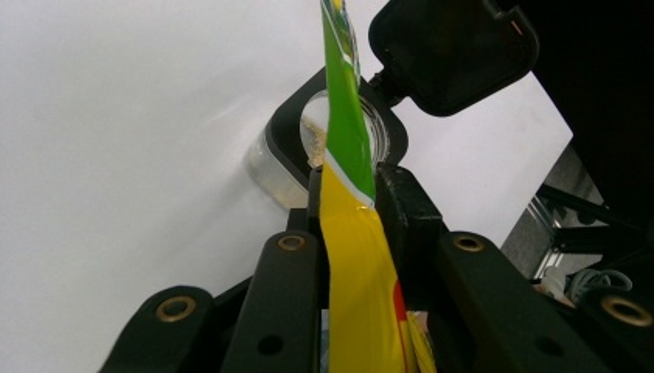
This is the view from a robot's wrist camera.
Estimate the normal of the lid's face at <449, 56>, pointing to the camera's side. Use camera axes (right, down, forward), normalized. (-0.56, 0.64, -0.53)
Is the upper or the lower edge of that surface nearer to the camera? Upper
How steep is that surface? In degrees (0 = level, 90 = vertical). 81 degrees
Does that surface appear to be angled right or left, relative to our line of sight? Left
